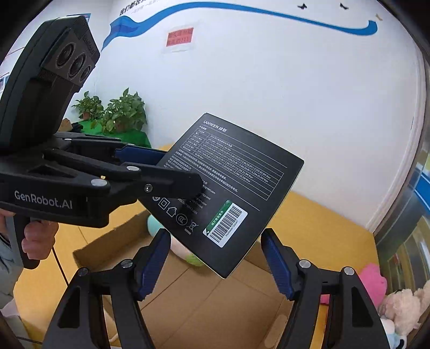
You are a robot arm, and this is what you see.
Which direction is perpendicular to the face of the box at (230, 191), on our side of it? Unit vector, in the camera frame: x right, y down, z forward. (-0.21, -0.43, -0.88)
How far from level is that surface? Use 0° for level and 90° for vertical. 40°
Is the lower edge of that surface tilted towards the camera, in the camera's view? Yep
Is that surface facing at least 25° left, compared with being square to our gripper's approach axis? Nope
